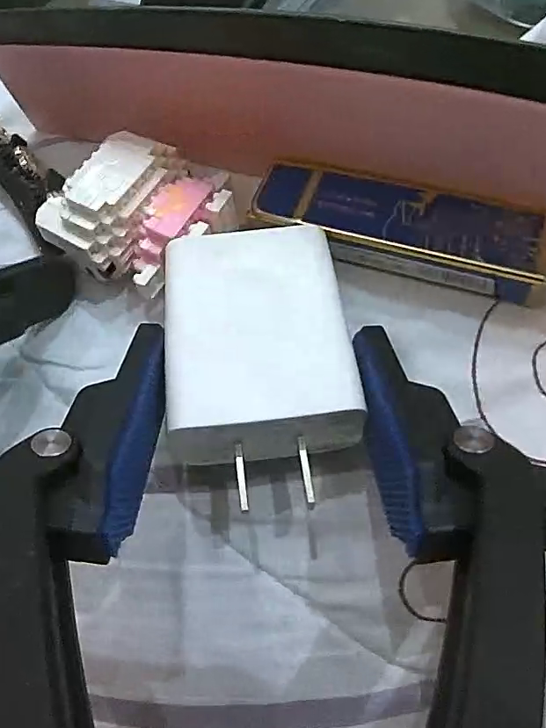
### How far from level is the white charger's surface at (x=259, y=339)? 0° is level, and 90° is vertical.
11°.

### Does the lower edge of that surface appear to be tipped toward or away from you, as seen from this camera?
Toward me.

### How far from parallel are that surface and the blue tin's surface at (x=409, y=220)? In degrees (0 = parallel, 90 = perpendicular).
14°.

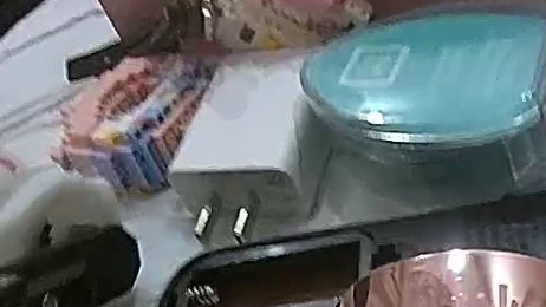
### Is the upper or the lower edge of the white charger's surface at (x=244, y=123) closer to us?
The lower edge.

